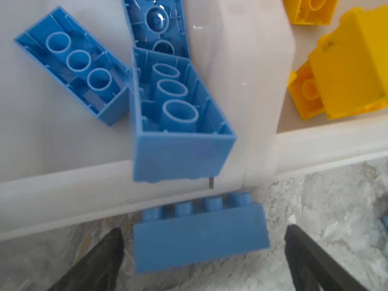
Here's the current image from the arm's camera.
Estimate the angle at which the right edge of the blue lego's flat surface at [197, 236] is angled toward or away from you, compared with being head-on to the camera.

away from me by 4°

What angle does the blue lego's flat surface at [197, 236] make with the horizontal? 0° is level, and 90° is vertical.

1°

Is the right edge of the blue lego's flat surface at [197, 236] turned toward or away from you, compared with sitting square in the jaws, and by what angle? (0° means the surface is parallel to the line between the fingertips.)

away from me by 6°

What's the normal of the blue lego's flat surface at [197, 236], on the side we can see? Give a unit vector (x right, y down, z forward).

x=0.05, y=-0.16, z=-0.99

